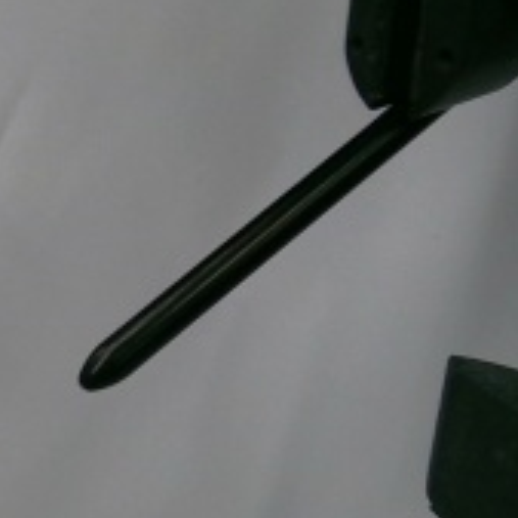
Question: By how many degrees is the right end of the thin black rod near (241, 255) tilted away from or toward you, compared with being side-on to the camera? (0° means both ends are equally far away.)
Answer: 23 degrees away from me

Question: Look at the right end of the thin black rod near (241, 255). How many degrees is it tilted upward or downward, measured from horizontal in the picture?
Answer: 40 degrees upward

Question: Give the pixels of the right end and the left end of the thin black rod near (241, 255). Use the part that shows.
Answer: (427, 100) and (83, 387)

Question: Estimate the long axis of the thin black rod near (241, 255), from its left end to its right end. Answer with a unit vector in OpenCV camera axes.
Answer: [0.71, -0.60, 0.37]

